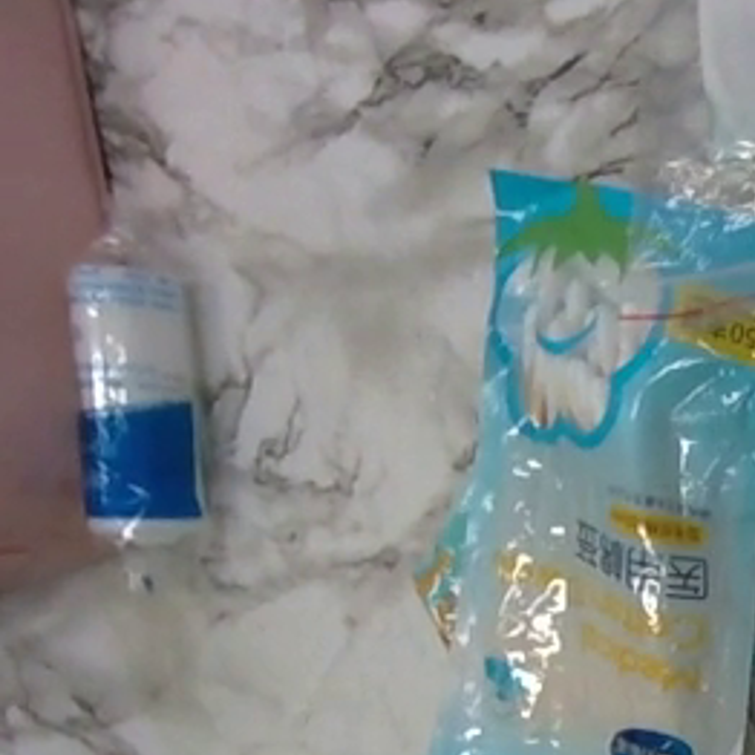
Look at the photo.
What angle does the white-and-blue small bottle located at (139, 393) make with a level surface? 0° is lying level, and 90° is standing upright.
3°.
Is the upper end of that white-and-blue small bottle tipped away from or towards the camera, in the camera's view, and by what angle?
Away by 4°.
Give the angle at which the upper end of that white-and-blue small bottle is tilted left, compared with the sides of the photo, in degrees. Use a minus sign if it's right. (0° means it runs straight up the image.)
4
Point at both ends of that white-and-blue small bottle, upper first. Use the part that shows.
(129, 234) and (148, 543)
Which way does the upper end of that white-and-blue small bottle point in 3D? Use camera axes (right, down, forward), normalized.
(0.03, -1.00, 0.09)
